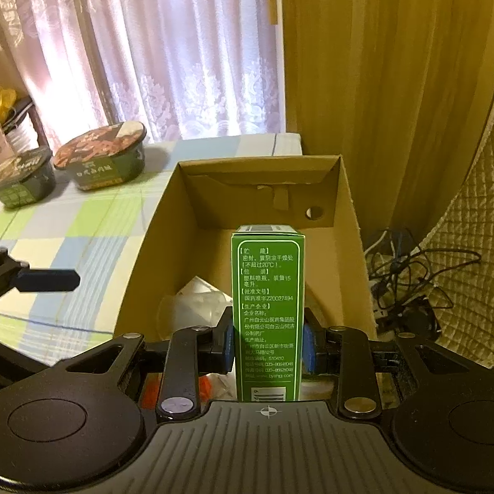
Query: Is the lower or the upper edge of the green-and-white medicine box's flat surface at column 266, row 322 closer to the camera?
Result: the upper edge
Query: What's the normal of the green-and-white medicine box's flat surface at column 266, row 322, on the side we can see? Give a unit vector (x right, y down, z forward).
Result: (-0.02, 0.11, -0.99)
